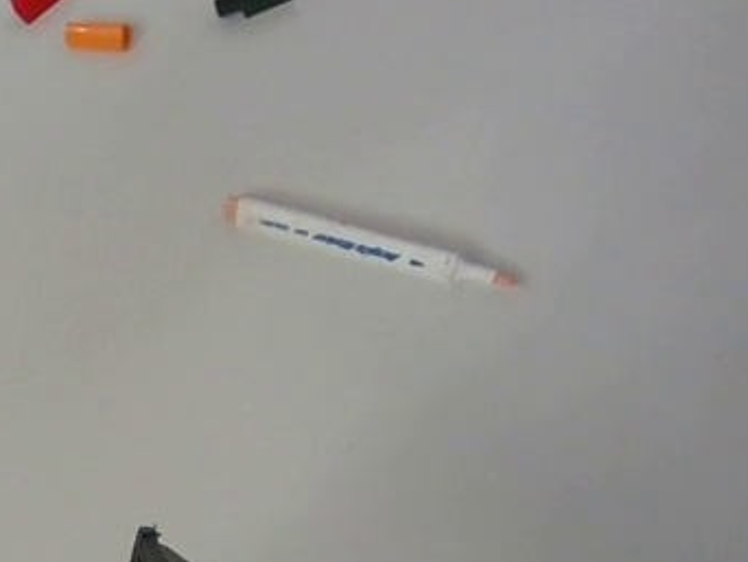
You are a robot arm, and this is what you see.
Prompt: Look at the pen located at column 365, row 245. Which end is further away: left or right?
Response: the left end

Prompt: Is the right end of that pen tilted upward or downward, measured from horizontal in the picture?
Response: downward

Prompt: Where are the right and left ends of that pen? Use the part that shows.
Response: column 518, row 286 and column 224, row 207

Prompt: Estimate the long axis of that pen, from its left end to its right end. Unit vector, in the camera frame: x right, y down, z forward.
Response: x=0.94, y=0.32, z=-0.16

